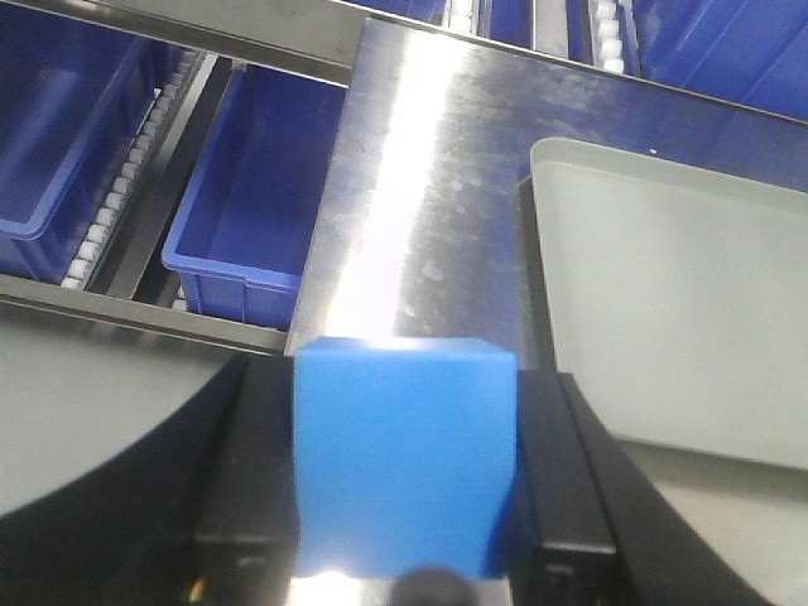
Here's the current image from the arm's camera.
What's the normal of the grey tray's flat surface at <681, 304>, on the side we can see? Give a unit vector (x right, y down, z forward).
[0.21, -0.60, -0.77]
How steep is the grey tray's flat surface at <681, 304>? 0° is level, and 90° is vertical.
1 deg
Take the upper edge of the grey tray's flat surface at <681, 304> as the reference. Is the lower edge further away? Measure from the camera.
no
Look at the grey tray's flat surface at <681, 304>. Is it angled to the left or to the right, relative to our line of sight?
to the right
